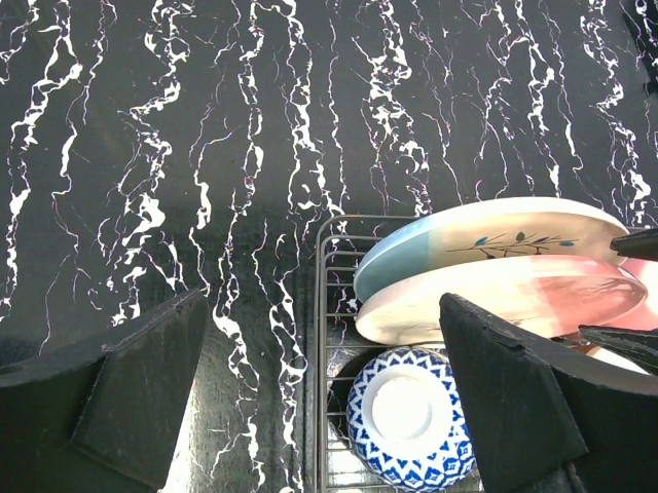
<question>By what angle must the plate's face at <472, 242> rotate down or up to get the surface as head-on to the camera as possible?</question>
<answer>turn it up by 60 deg</answer>
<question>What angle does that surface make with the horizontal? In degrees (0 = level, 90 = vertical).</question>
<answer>76 deg</answer>
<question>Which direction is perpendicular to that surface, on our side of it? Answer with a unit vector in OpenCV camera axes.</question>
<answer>(0.05, 0.85, -0.52)</answer>
